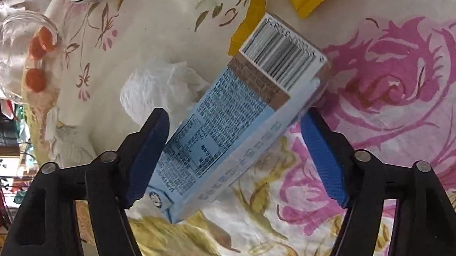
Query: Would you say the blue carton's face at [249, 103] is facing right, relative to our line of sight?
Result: No
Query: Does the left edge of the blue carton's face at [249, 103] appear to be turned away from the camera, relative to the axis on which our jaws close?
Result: Yes
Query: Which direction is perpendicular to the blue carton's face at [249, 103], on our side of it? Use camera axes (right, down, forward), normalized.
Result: x=-0.46, y=0.08, z=-0.88
